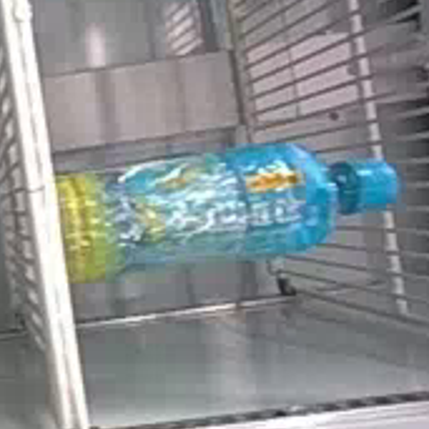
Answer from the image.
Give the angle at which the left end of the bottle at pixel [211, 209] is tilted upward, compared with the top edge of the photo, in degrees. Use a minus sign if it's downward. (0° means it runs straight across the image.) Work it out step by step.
Ends: left [62, 229]; right [399, 184]
Result: -8
